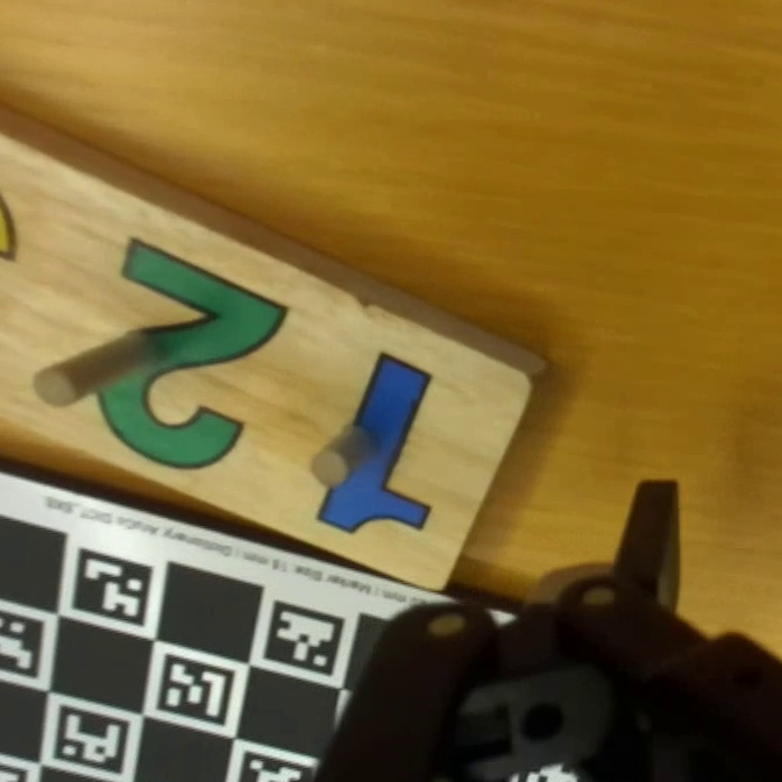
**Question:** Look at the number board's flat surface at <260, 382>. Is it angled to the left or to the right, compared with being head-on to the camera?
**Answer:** To the left.

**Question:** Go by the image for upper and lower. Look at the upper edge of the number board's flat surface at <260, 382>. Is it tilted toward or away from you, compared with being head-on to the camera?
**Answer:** Toward me.

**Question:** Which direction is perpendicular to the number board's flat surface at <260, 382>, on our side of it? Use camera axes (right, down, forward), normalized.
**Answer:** (-0.36, 0.36, -0.86)

